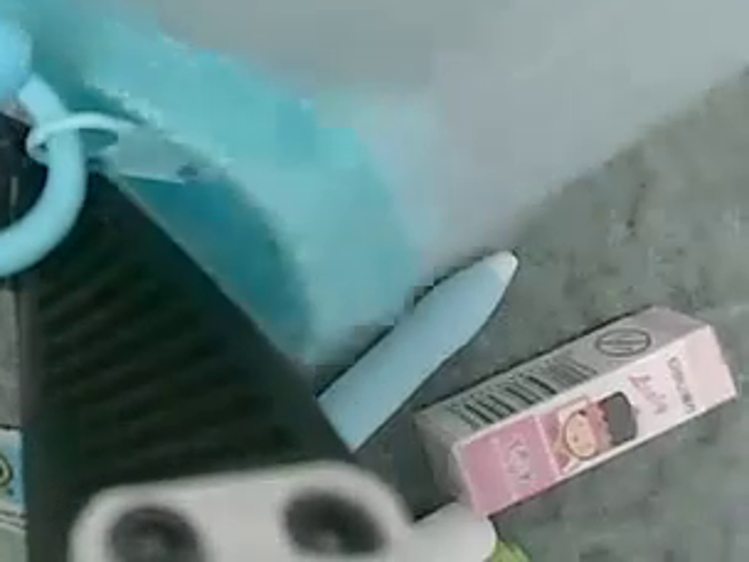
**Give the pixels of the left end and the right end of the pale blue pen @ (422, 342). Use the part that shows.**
(334, 429) and (512, 254)

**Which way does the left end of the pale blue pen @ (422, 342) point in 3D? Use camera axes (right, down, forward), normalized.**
x=-0.70, y=0.69, z=-0.21

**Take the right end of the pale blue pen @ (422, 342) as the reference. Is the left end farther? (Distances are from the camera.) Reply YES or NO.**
NO

